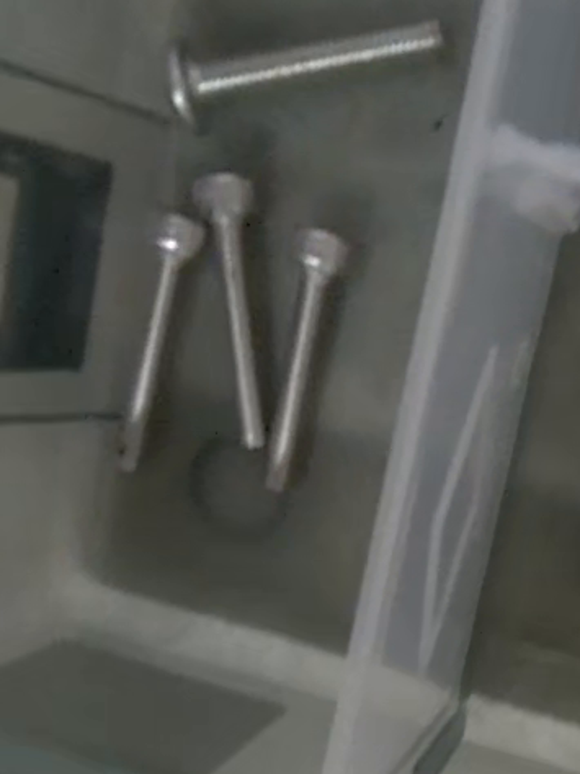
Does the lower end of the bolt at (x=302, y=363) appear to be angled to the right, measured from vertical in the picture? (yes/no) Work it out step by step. Ends: lower (x=277, y=493); upper (x=327, y=230)
Result: No.
